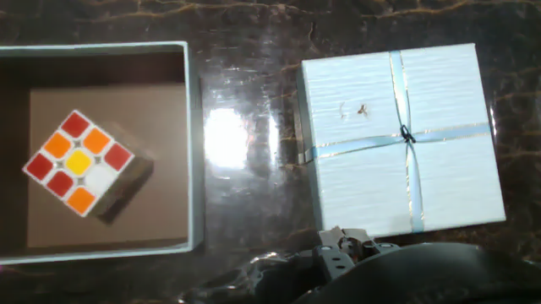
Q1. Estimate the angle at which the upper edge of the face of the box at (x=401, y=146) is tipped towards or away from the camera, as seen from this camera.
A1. Away from the camera by 6°

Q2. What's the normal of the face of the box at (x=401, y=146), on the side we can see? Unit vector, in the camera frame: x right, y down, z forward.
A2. x=0.01, y=-0.08, z=-1.00

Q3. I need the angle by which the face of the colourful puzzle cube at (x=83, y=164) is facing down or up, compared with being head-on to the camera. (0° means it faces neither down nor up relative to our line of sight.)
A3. Up by 8°

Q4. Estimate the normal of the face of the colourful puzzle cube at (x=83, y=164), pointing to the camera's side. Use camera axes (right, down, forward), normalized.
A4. x=0.04, y=-0.16, z=-0.99

